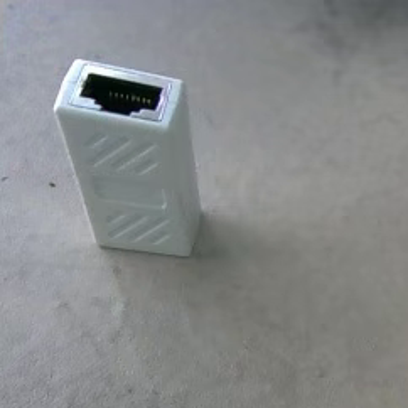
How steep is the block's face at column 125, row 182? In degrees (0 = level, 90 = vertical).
88 deg
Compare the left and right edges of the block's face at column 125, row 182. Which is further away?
left
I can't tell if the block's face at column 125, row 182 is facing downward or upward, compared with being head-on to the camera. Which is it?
down
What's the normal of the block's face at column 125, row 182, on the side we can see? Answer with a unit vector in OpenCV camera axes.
(-0.14, 0.64, -0.76)
